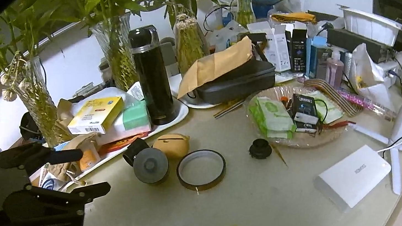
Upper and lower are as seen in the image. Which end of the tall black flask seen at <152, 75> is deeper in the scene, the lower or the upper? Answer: the lower end
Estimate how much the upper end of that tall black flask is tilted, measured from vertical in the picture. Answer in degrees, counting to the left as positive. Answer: 14
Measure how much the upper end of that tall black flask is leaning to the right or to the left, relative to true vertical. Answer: to the right by 2 deg
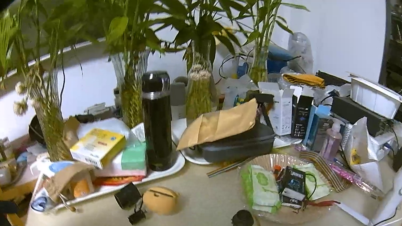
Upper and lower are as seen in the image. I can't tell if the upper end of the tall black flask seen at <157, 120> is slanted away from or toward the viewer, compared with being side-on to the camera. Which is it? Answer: toward the viewer
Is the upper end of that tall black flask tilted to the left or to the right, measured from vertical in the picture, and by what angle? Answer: to the left by 3 deg
